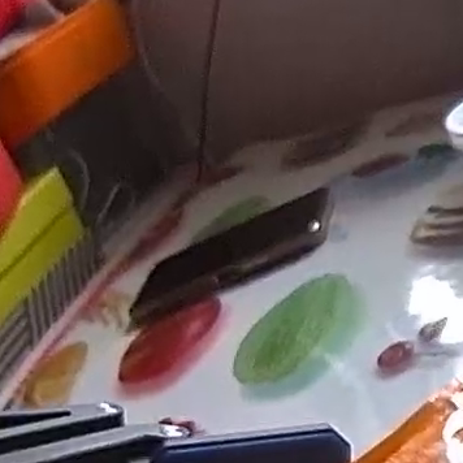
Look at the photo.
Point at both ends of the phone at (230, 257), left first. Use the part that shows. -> (125, 307) and (336, 209)
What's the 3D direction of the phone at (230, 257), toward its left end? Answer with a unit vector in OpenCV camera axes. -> [-0.85, 0.37, 0.37]
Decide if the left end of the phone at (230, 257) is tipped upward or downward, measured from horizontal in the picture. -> Down.
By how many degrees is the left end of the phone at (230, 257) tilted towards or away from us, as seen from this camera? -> Away by 23°.
